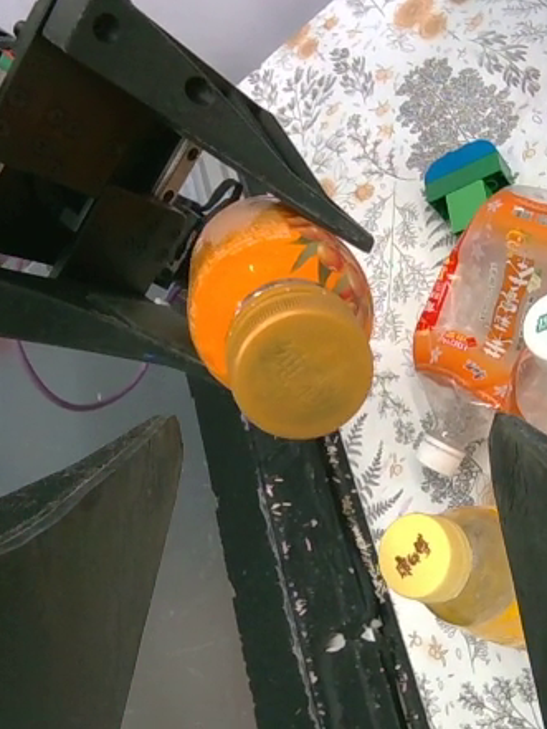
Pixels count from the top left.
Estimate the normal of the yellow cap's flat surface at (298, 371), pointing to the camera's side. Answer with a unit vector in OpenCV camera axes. [0.02, 0.34, -0.94]
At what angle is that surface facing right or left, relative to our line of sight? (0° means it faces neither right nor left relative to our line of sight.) Right by 3 degrees.
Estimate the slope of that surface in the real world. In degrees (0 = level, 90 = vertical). 57 degrees.
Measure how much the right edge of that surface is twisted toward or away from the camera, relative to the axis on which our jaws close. Away by 7 degrees.
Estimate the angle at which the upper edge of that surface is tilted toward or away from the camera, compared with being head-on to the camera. Toward by 21 degrees.
